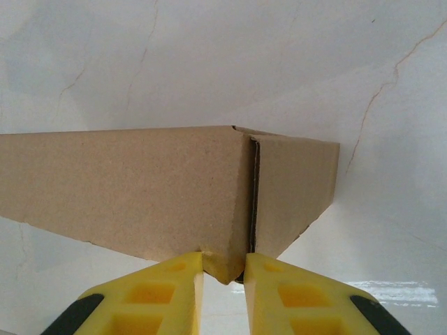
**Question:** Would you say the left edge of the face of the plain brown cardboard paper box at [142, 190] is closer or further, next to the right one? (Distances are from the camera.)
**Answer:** further

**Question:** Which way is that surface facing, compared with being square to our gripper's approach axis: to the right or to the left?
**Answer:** left

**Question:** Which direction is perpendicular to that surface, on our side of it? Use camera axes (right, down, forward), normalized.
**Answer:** [-0.54, -0.04, -0.84]

